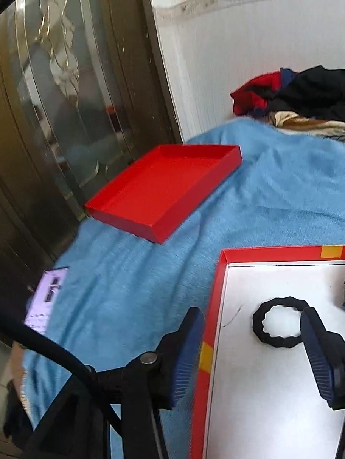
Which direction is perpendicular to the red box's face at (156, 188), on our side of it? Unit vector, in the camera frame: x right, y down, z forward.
[-0.37, -0.69, -0.62]

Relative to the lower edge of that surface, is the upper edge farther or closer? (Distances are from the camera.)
Farther

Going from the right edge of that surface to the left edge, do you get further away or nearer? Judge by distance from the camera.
Further away

